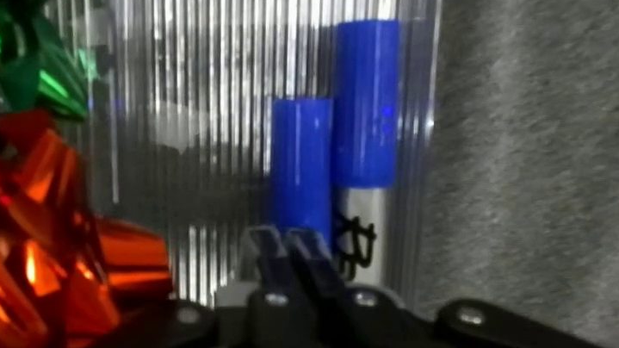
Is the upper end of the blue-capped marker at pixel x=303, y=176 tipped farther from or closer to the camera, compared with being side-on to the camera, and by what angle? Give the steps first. Ends: upper x=302, y=98; lower x=304, y=252
Axis, lower to upper (right, down, forward): (-0.02, -0.99, -0.13)
Result: 8° closer
